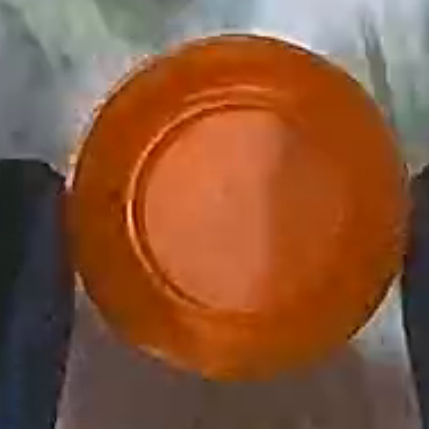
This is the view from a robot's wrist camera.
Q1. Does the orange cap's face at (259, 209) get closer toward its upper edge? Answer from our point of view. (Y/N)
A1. N

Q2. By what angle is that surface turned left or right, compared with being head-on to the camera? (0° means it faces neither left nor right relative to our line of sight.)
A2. 7 degrees left

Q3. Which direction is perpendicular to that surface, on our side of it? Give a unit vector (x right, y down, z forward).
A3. x=-0.16, y=-0.15, z=-0.98

